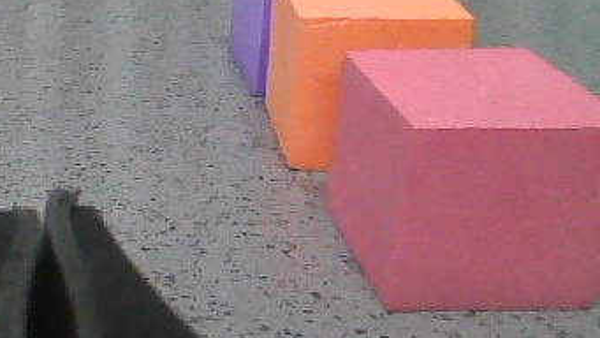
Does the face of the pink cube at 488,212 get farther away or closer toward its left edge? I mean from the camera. Closer.
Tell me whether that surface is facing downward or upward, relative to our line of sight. Down.
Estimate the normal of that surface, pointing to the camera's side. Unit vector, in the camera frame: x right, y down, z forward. x=0.23, y=0.46, z=-0.85
